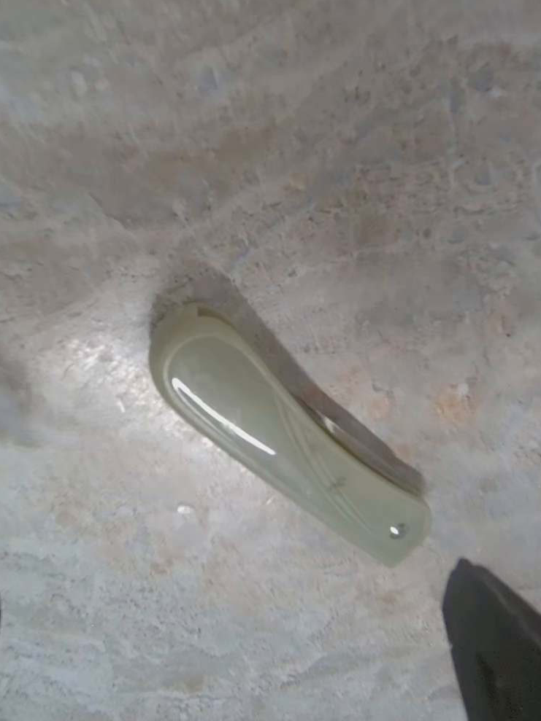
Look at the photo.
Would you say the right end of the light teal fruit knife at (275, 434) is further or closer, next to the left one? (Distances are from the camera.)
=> further
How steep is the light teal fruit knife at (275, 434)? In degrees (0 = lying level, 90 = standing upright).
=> 5 degrees
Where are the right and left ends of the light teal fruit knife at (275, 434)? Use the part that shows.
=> (413, 555) and (155, 330)
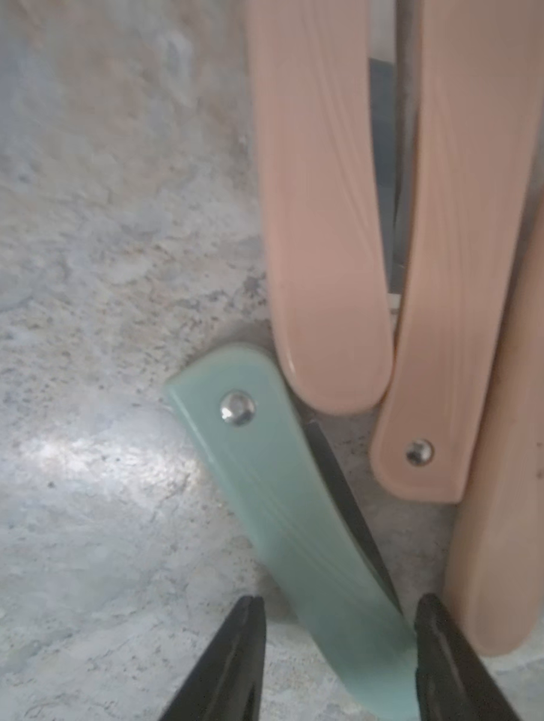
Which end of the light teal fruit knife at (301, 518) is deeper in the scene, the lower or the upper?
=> lower
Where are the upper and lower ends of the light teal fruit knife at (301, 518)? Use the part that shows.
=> (210, 352) and (411, 720)
